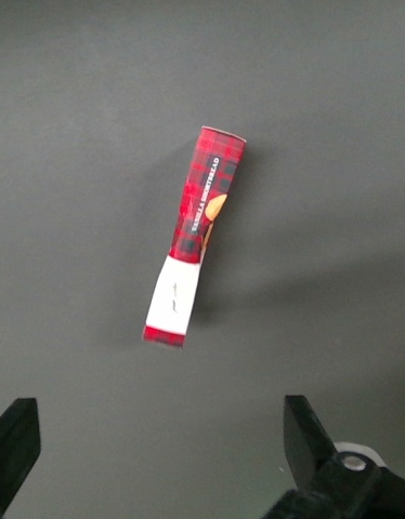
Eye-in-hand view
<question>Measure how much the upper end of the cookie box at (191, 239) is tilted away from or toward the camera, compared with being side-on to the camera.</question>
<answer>toward the camera by 12 degrees</answer>
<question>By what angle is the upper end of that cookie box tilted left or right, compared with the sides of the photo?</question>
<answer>right by 15 degrees</answer>
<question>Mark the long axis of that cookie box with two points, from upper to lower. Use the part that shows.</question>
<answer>(221, 130) and (162, 345)</answer>
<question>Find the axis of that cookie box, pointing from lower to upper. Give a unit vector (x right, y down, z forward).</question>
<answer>(0.27, -0.93, -0.24)</answer>
